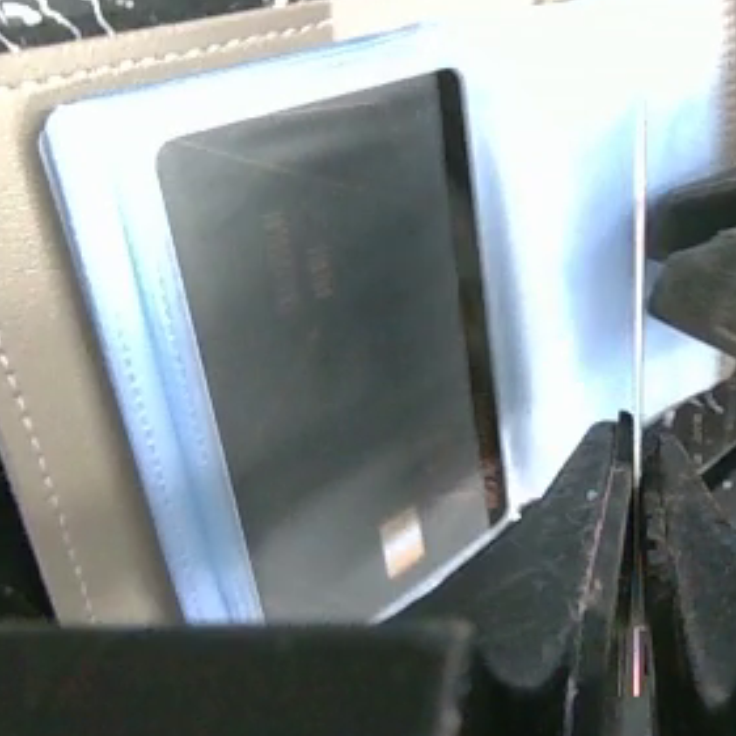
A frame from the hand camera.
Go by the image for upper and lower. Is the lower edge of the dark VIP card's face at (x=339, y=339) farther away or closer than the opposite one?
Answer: farther away
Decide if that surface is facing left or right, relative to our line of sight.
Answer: right
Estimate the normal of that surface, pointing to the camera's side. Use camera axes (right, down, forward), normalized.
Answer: (0.60, 0.24, -0.76)
